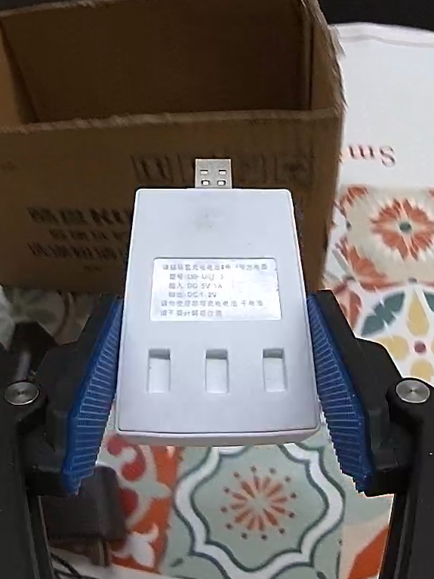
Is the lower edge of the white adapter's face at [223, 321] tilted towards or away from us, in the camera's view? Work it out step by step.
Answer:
Normal (right, down, forward): [-0.02, -0.37, -0.93]
Result: towards us
